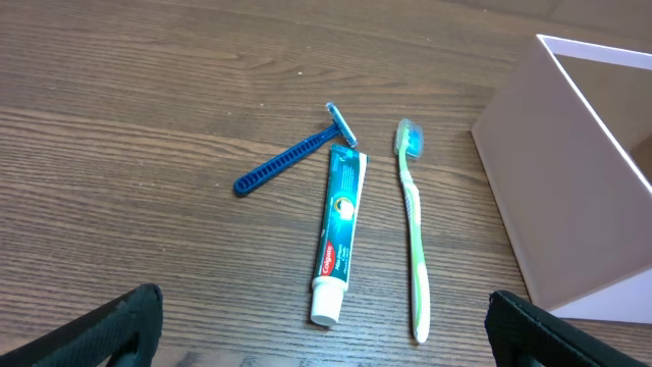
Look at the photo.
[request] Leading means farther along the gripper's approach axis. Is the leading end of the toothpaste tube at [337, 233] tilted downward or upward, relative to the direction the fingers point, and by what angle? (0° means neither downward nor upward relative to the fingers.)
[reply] up by 22°
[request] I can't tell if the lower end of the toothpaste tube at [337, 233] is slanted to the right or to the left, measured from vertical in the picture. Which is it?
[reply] left
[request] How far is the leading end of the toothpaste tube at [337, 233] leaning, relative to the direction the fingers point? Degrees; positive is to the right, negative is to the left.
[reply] 9
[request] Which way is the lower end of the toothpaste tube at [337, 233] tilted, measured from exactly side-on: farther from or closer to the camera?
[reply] closer
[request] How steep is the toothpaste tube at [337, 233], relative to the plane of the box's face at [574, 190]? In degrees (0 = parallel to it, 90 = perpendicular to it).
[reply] 8°
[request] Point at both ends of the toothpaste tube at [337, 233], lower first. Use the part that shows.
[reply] [323, 325] and [351, 147]
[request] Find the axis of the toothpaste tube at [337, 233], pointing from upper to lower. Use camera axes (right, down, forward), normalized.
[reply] x=-0.15, y=0.74, z=-0.66
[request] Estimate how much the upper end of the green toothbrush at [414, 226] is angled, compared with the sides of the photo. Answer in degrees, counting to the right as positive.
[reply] -6
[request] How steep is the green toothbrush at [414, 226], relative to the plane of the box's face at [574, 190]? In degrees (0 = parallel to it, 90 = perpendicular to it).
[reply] 3°
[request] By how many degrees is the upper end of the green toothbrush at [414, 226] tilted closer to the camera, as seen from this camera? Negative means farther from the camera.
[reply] -35
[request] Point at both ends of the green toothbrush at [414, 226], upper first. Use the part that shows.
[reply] [403, 118] and [425, 343]
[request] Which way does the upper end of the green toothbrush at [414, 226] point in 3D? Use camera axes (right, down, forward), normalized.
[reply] x=0.08, y=-0.78, z=0.62
